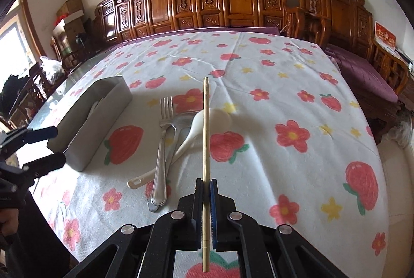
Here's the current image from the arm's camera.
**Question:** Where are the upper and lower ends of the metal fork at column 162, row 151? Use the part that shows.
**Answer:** column 169, row 96 and column 158, row 206

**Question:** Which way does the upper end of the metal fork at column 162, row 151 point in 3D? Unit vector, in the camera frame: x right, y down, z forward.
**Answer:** [-0.09, -0.75, 0.65]

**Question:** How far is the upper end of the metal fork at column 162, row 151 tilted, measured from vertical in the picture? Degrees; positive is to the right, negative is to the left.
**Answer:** 5

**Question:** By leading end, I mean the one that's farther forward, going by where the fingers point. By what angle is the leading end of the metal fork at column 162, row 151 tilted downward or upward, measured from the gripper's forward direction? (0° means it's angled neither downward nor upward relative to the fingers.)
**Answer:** 37° up

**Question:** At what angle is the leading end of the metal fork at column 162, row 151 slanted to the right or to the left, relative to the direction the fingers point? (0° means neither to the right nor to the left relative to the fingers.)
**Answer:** 6° left

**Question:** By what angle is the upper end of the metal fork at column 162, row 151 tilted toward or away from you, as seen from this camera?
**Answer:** 41° away

